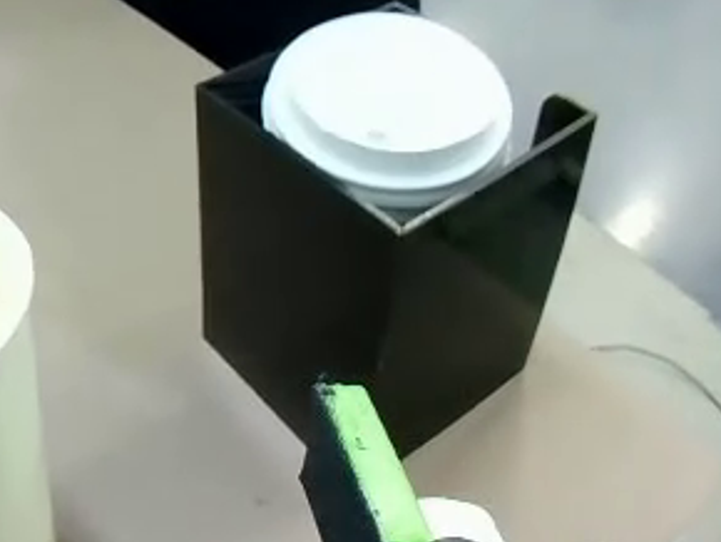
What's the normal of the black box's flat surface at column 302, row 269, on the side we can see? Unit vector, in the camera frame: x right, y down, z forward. (-0.72, 0.43, -0.54)
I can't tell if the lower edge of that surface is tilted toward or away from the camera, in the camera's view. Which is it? away
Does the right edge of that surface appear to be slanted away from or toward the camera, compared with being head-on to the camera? toward
